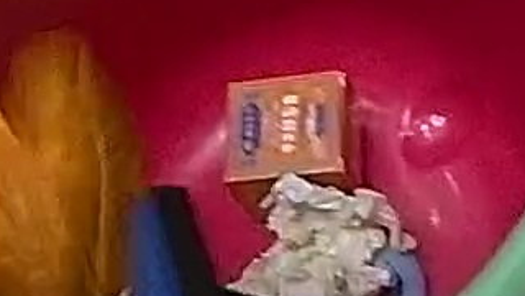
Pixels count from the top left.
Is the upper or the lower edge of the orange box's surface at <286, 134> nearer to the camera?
lower
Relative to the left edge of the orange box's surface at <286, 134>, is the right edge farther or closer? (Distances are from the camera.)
closer
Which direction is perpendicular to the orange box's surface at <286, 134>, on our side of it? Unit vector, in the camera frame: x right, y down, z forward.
x=-0.25, y=-0.40, z=-0.88
